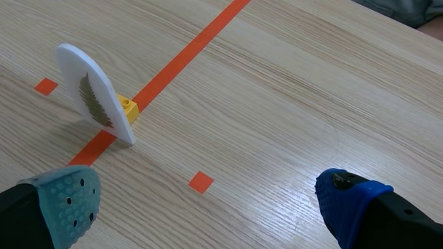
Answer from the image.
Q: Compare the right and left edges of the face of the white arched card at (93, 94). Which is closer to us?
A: right
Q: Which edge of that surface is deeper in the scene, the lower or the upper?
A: lower
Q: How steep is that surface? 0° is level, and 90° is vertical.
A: 87 degrees
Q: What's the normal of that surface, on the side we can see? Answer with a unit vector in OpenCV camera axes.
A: x=-0.43, y=0.70, z=-0.56
